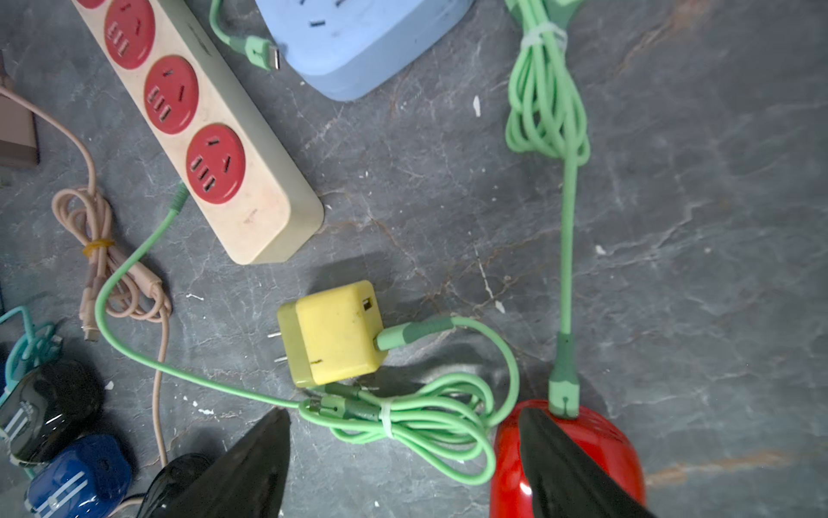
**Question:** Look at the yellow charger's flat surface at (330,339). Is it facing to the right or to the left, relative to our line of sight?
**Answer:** to the left

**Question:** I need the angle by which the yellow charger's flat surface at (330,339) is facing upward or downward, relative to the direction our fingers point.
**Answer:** upward by 24°

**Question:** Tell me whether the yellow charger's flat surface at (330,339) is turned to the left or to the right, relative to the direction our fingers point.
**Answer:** to the left

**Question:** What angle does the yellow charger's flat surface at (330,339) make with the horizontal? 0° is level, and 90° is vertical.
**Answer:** 1°

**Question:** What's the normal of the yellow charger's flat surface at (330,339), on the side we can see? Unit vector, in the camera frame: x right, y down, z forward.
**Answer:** (-0.24, 0.05, -0.97)

